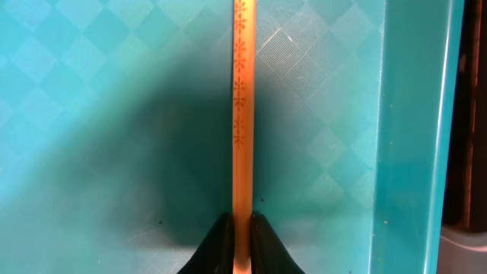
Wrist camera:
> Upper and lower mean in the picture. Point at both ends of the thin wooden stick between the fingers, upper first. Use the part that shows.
(244, 0) and (241, 272)
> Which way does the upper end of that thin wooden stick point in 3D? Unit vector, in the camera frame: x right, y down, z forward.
x=0.01, y=-1.00, z=-0.09
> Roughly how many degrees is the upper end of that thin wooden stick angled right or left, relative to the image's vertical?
1° right
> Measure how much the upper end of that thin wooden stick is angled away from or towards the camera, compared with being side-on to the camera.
7° towards the camera
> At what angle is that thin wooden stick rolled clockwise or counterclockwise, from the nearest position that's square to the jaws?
0°
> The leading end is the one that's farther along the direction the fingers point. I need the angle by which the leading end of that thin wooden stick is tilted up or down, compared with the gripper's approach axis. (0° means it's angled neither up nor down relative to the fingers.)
70° up
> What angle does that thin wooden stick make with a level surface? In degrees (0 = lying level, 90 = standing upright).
2°
